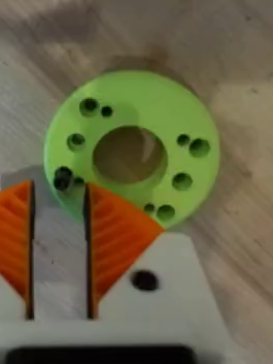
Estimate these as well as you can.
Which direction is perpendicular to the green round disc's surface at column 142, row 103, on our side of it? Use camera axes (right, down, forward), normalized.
x=0.06, y=0.33, z=-0.94
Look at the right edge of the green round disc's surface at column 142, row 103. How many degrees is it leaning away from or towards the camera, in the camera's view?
Away from the camera by 5 deg.
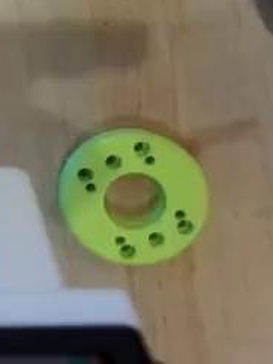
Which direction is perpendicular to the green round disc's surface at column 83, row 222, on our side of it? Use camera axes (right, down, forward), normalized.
x=0.27, y=0.27, z=-0.93
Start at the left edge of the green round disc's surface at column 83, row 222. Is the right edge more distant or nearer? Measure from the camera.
More distant.
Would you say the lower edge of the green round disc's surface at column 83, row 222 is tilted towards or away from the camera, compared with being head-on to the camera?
Away from the camera.
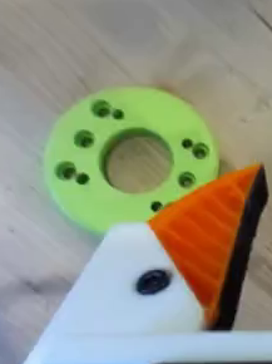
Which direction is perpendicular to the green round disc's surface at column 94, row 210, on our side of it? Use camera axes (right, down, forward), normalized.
x=-0.07, y=-0.14, z=-0.99
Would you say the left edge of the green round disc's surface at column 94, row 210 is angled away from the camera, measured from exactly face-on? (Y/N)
Y
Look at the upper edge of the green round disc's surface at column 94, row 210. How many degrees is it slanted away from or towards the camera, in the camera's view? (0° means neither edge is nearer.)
Away from the camera by 5 deg.
